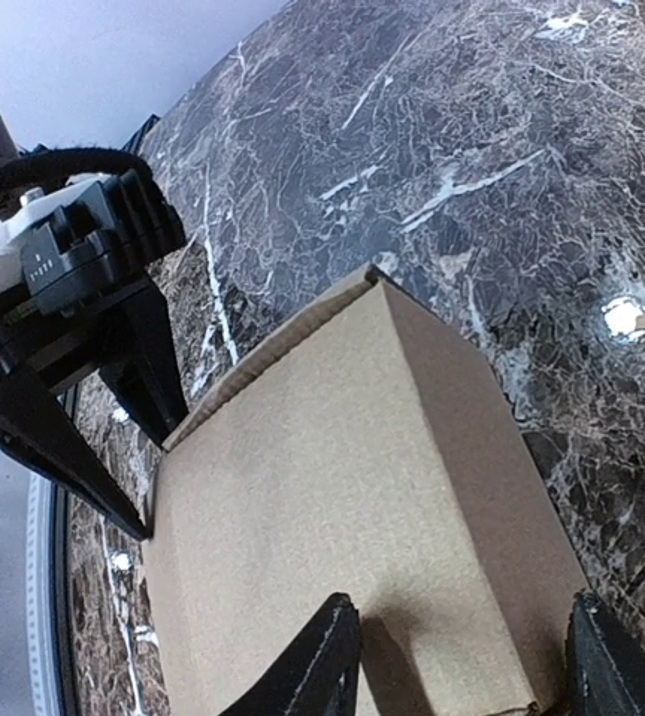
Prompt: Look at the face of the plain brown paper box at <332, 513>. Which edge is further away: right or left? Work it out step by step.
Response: Normal (right, down, forward): [-0.72, -0.32, -0.61]
Result: The left edge.

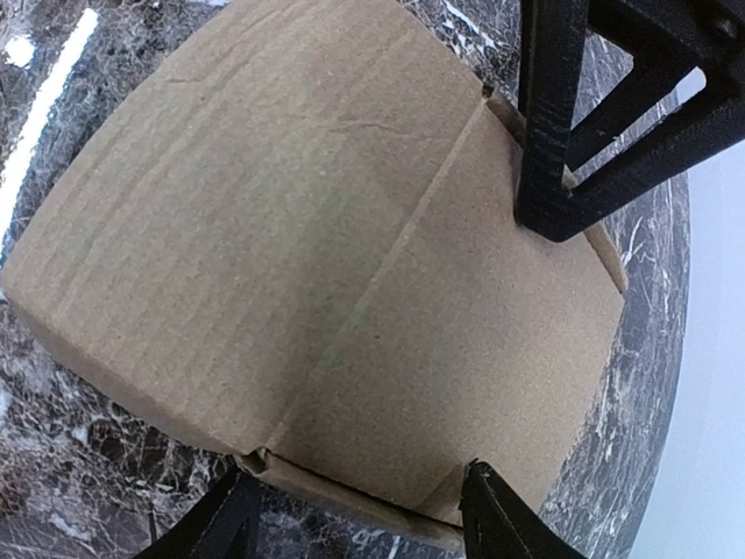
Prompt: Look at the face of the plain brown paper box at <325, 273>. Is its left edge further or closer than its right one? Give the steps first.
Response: Normal (right, down, forward): [0.46, 0.00, -0.89]
Result: Closer.

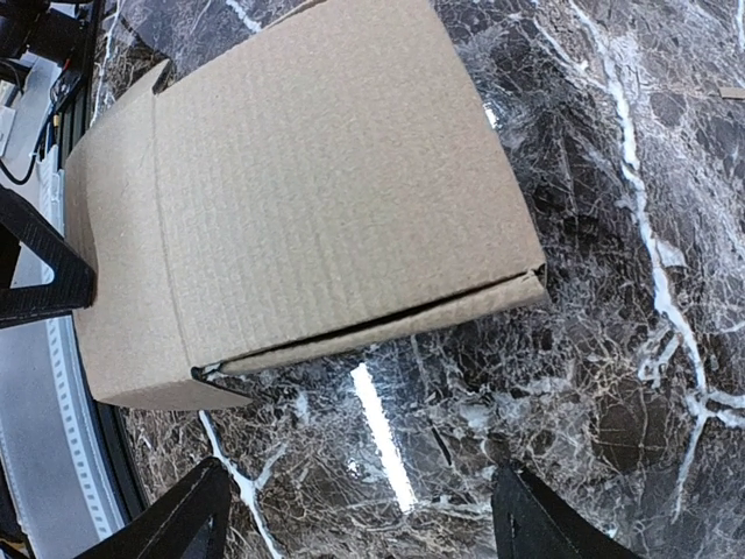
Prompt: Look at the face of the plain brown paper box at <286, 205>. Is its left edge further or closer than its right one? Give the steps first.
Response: Normal (right, down, forward): [-0.30, -0.09, -0.95]
Result: Further.

